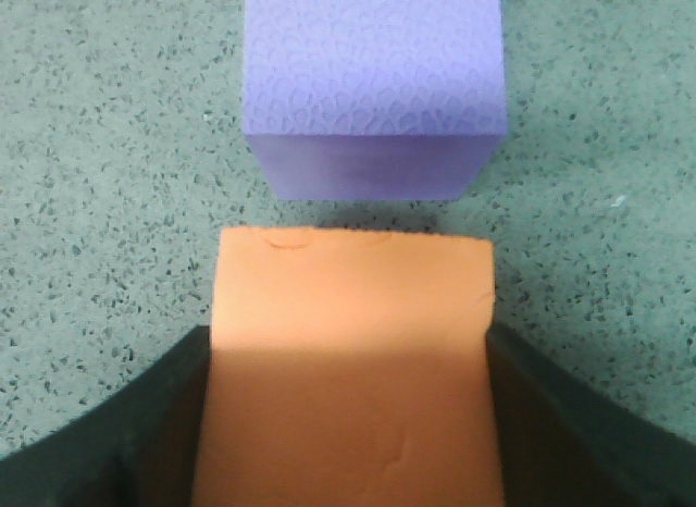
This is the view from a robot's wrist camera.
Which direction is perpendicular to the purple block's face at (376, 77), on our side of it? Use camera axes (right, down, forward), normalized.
x=-0.02, y=-0.15, z=-0.99
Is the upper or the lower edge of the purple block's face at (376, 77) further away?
The upper edge.
